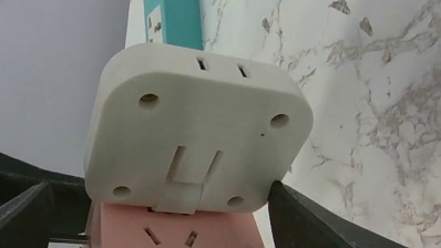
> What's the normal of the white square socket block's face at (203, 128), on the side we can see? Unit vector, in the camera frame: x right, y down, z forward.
(0.17, 0.64, -0.75)
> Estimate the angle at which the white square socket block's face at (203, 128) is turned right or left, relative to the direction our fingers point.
right by 4 degrees
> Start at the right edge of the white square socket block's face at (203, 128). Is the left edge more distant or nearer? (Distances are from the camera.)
nearer
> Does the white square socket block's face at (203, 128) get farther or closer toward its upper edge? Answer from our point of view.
closer
